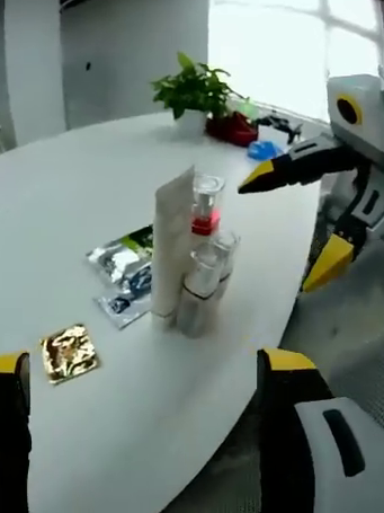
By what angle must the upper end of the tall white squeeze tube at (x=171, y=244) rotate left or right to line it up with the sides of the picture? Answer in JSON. {"turn": "left", "degrees": 6}
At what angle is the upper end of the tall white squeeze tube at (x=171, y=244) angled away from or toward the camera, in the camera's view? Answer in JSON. {"direction": "toward", "degrees": 42}
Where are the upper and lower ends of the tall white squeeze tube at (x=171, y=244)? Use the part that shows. (x=178, y=165) and (x=162, y=322)
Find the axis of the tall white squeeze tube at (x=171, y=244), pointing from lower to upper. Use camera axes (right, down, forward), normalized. (0.14, -0.76, -0.63)
